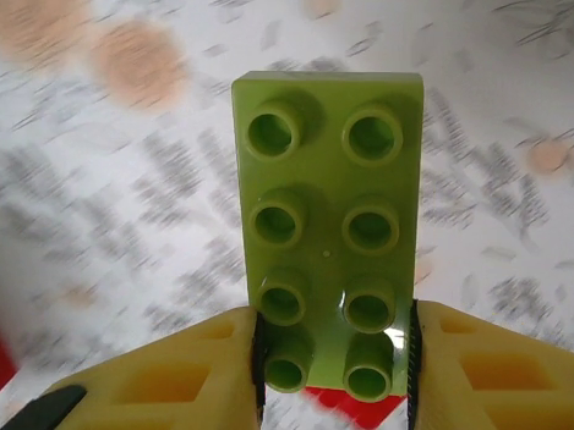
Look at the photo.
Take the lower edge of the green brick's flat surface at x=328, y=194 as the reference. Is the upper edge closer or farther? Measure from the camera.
Closer.
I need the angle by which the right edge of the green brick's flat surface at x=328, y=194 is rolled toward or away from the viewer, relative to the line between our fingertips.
6 degrees toward the viewer.
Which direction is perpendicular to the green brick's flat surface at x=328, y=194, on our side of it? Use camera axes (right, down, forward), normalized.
[-0.17, 0.43, -0.89]
